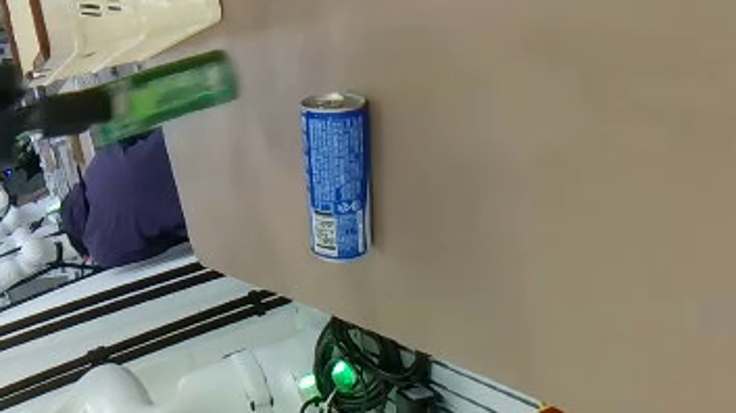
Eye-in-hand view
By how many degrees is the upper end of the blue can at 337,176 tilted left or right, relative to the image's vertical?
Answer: 3° left
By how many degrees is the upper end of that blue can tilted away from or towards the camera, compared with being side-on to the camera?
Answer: 21° towards
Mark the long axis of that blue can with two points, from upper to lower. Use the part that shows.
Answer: 333,93 and 341,260
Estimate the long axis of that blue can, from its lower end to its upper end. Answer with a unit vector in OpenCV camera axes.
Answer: [-0.02, -0.92, -0.38]
